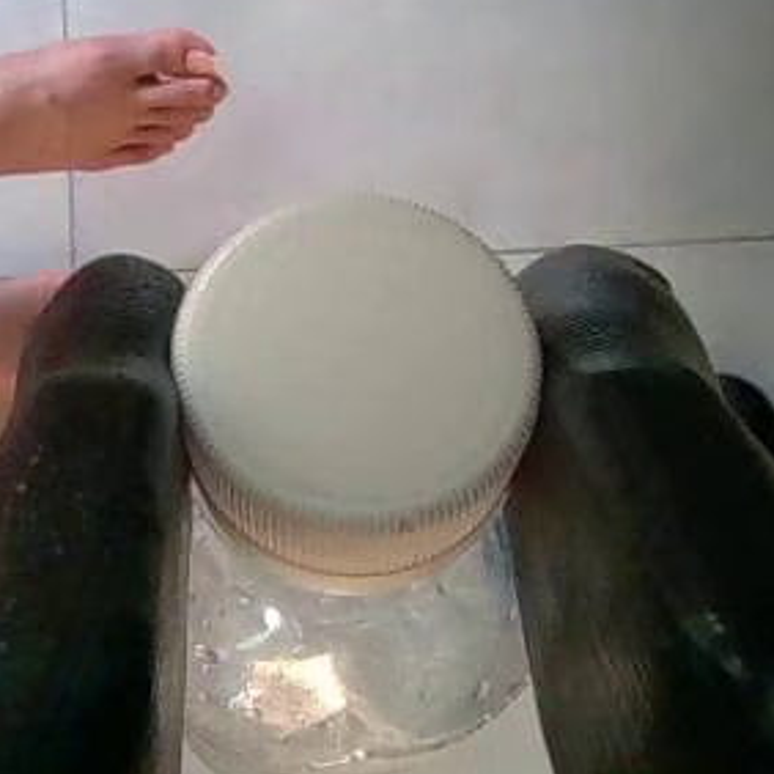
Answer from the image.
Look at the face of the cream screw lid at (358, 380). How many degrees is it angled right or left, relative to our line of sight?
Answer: 2 degrees right
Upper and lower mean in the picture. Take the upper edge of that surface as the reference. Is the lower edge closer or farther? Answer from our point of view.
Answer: closer
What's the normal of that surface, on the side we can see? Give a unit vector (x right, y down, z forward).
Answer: x=0.05, y=-0.40, z=-0.91
